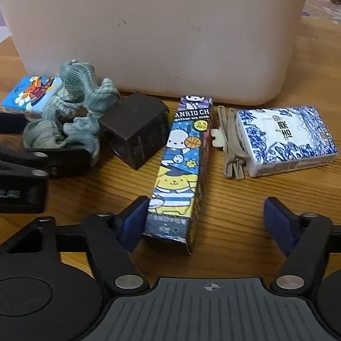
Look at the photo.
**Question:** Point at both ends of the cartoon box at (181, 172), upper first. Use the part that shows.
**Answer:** (197, 95) and (166, 249)

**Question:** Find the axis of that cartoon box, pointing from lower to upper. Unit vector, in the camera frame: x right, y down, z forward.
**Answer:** x=0.19, y=-0.77, z=0.62

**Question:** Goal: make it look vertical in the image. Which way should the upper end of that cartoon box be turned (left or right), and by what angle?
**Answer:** Turn it 11° left

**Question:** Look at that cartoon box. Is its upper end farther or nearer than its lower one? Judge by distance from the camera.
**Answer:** Farther

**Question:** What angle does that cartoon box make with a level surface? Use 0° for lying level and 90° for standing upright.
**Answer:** 3°

